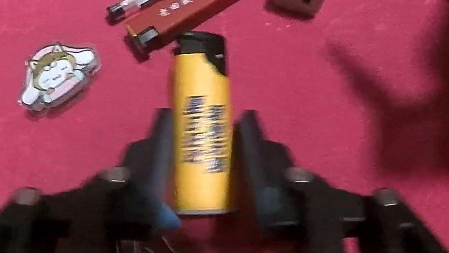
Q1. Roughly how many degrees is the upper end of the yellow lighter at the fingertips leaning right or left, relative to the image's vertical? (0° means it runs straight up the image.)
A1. 1° left

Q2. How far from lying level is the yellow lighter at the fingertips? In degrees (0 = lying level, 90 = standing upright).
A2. 1°

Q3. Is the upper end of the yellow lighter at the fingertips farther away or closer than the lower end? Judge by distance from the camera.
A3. Farther away

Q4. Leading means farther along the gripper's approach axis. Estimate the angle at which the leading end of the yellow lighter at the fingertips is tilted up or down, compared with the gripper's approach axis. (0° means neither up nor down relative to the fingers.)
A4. 44° up

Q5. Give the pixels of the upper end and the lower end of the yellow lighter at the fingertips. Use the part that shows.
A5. (199, 31) and (202, 214)

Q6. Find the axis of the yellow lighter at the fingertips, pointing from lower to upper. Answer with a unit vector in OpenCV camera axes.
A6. [-0.05, -0.96, 0.27]

